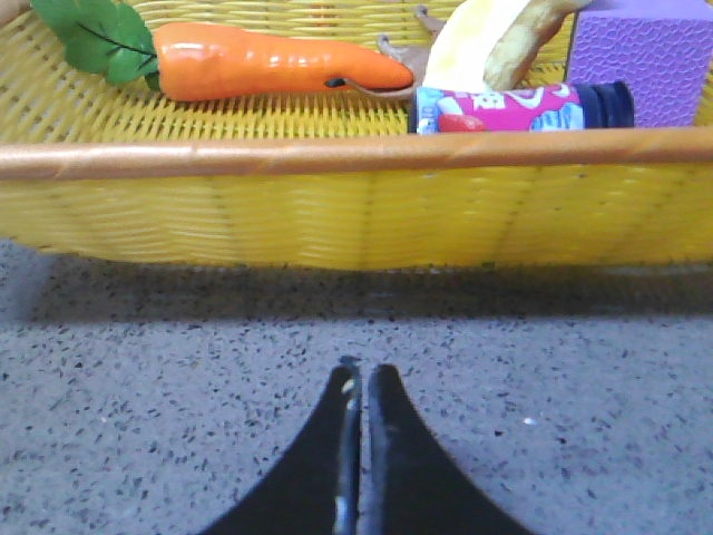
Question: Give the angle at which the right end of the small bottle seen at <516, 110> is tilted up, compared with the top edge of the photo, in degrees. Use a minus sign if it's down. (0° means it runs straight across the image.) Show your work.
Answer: Ends: right <635, 106>; left <409, 114>
Result: 2

